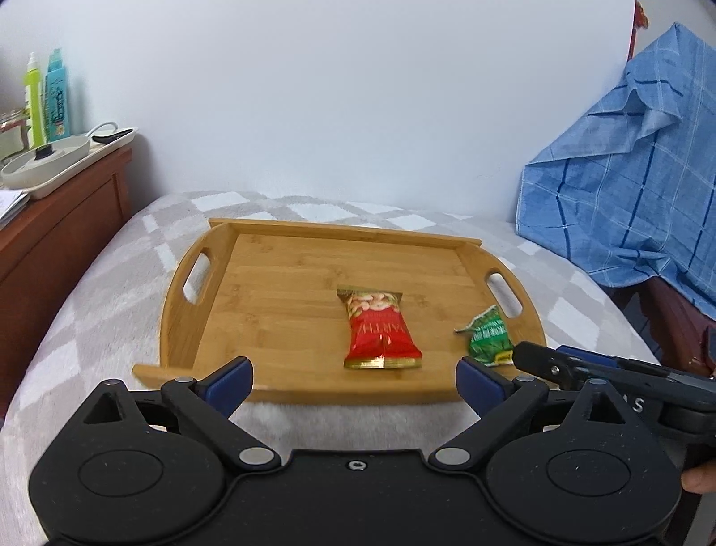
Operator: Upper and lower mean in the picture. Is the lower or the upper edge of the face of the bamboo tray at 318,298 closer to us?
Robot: lower
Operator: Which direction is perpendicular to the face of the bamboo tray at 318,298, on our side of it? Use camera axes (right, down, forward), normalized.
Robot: (0.14, -0.81, -0.57)
